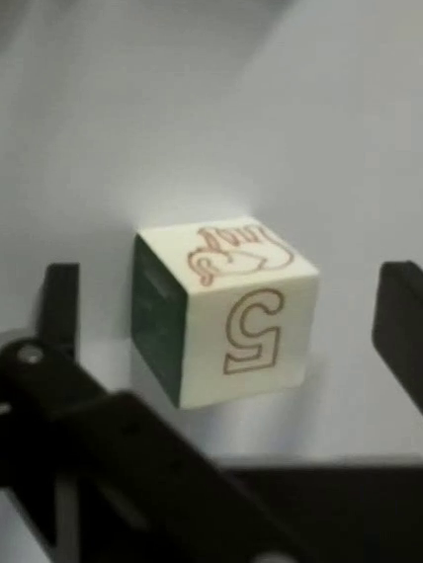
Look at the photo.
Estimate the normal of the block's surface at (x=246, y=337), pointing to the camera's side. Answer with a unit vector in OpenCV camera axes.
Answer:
x=0.41, y=0.48, z=-0.78
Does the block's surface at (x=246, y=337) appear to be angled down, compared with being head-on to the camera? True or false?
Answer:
True
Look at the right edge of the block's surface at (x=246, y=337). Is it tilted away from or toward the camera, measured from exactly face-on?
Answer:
Away
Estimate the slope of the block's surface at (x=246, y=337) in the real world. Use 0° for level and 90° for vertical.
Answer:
1 degree
